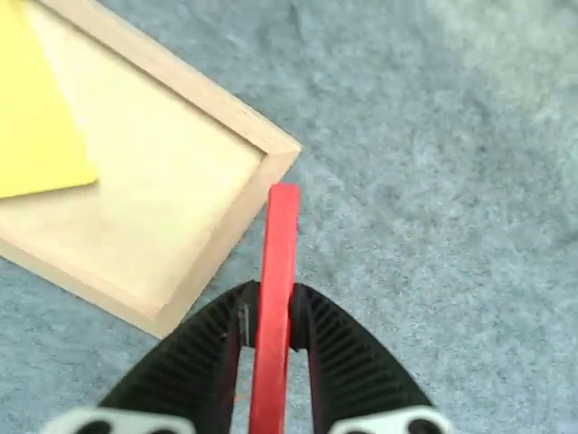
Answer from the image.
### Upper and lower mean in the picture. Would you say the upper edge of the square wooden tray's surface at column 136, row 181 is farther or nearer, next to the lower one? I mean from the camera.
Nearer.

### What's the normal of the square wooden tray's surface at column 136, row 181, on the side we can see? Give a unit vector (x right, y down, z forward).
x=-0.04, y=0.43, z=-0.90

